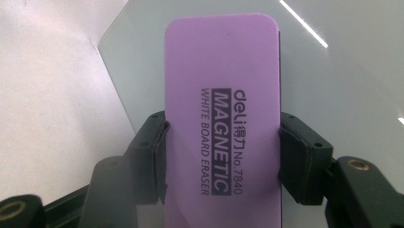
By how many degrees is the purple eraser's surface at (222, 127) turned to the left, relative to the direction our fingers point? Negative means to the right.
8
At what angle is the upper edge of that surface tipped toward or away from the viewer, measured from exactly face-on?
4° toward the viewer
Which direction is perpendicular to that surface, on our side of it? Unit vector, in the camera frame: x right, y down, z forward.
[-0.13, 0.01, -0.99]
